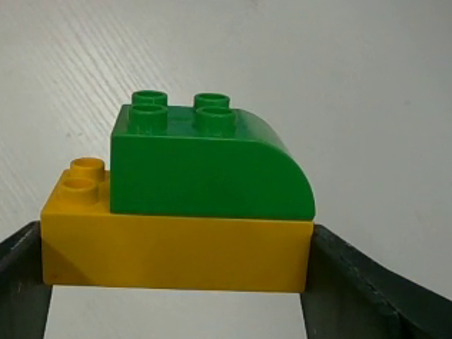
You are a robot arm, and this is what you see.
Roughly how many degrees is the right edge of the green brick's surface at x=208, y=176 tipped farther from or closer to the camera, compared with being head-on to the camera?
Farther by 5°
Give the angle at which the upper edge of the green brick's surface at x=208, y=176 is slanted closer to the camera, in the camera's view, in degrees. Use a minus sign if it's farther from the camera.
19
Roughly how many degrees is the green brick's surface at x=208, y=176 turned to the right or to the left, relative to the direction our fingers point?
Right by 3°
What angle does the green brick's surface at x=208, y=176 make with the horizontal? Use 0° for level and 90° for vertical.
36°
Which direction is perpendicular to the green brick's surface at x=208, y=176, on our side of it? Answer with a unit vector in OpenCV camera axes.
x=0.11, y=0.32, z=-0.94
